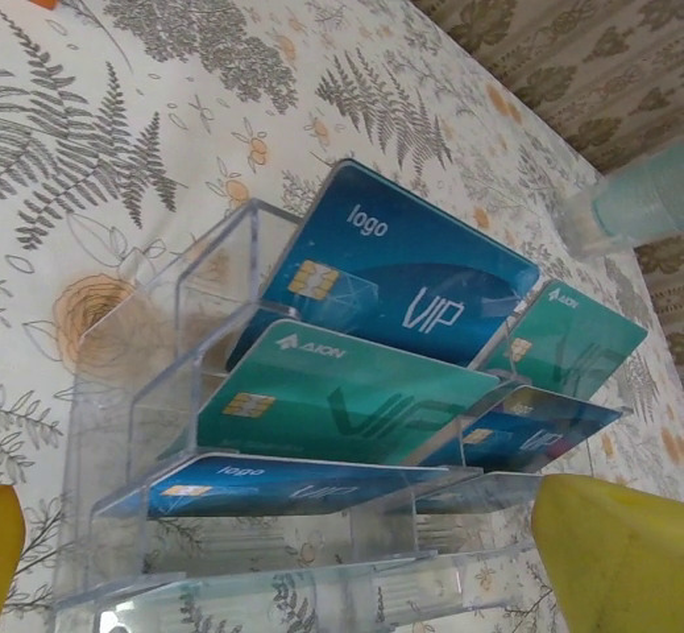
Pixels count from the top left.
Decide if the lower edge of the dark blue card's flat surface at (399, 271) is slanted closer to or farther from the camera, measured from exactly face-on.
Farther
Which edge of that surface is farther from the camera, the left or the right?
Right
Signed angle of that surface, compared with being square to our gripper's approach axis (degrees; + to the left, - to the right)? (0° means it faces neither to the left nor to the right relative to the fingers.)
-23
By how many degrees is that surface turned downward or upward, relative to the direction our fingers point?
11 degrees down
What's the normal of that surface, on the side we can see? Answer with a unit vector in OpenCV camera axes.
[0.48, 0.55, -0.68]
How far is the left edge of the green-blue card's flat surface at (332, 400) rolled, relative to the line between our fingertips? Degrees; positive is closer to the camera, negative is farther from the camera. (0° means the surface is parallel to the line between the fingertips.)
17
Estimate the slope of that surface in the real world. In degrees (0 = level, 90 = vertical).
64 degrees
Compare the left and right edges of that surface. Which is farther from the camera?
Right
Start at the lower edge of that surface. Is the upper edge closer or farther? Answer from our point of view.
Closer
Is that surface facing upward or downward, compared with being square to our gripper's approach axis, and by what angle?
20 degrees down
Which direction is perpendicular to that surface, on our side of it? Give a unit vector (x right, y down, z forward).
[0.39, 0.68, -0.62]
